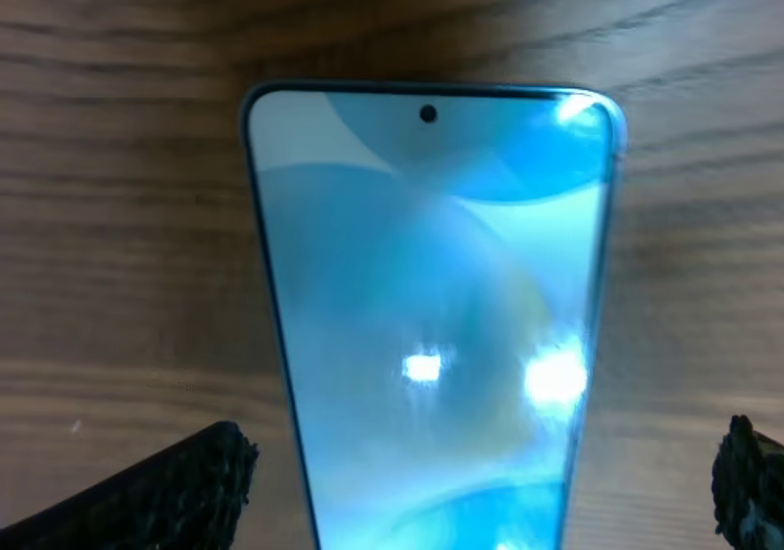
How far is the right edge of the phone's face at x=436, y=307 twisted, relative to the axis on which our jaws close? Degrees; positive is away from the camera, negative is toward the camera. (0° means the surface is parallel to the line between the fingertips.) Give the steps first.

Normal (right, down, forward): (-0.20, 0.42, -0.89)
Line between the fingertips: (0.98, 0.01, -0.19)
Result: -1

